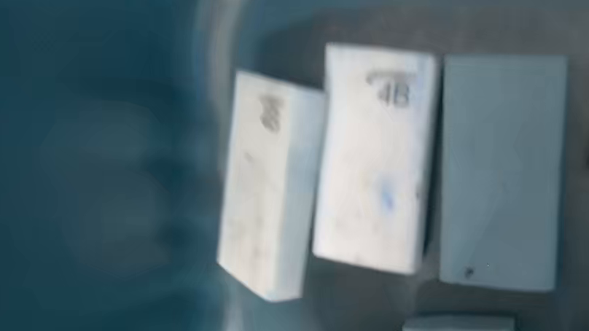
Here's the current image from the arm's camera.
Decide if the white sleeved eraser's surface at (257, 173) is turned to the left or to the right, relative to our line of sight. Left.
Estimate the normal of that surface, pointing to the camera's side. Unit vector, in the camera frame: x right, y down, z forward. [-0.77, 0.06, -0.64]
